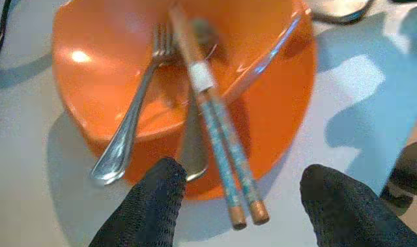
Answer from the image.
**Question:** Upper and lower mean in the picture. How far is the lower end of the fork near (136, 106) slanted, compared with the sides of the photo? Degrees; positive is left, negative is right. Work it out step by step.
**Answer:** Ends: lower (101, 184); upper (173, 27)
Result: 25

